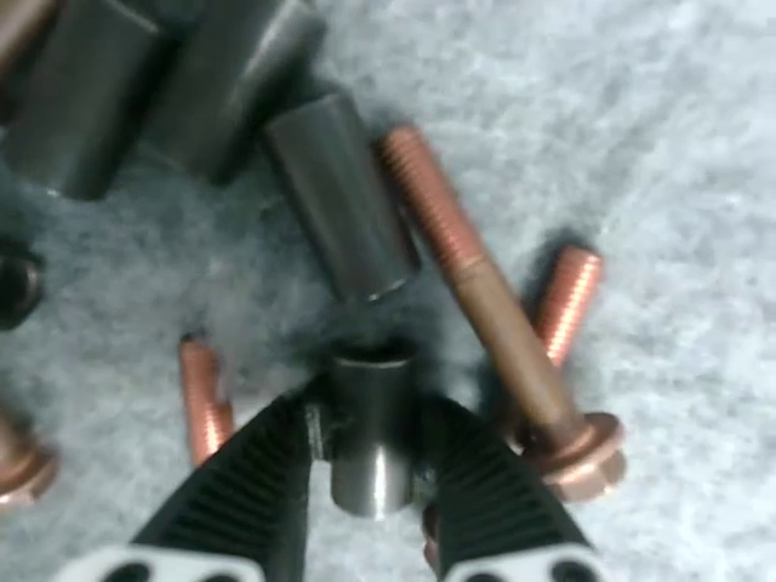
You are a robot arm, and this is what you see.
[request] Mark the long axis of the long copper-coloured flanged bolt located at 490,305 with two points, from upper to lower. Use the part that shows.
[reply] 392,131 and 598,494
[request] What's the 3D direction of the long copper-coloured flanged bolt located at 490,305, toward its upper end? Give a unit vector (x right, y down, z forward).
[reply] x=-0.50, y=-0.87, z=-0.04
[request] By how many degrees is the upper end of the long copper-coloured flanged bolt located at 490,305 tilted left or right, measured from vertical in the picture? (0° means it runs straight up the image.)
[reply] 30 degrees left
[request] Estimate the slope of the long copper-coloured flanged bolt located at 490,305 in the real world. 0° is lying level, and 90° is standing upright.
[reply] 10 degrees
